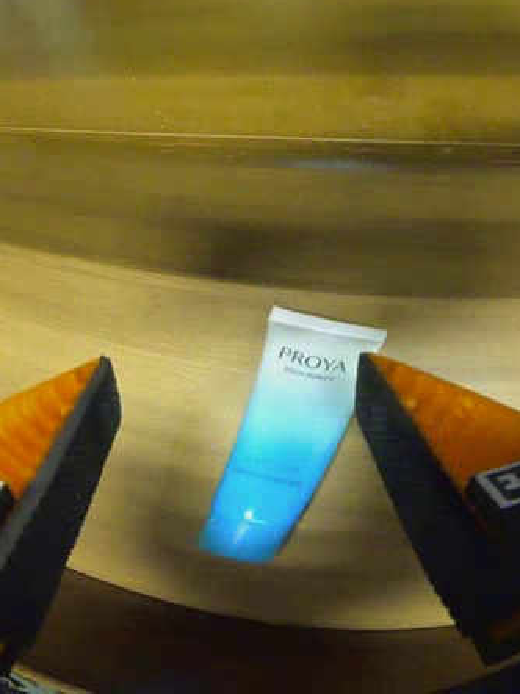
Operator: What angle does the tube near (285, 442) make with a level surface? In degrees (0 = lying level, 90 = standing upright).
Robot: 0 deg
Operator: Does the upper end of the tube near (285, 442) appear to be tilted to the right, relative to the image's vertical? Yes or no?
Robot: Yes
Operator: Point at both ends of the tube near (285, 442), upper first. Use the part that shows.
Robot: (330, 318) and (230, 558)
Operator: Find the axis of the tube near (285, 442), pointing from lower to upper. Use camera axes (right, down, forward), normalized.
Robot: [0.31, -0.94, 0.16]
